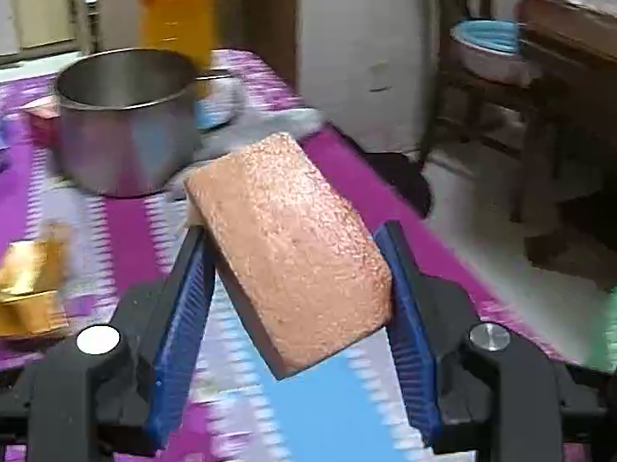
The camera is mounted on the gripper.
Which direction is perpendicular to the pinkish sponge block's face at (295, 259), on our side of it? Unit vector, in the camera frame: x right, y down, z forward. (0.06, -0.41, -0.91)
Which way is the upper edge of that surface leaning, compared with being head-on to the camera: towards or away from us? Away.
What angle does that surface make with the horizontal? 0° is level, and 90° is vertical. 26 degrees.
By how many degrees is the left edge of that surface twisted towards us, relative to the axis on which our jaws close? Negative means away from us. 1
